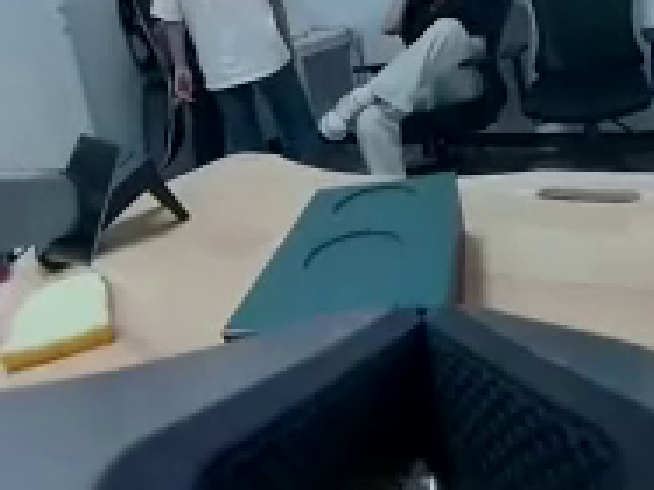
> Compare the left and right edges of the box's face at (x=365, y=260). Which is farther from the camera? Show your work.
Normal (right, down, forward): [-0.23, -0.87, -0.43]
Result: The left edge.
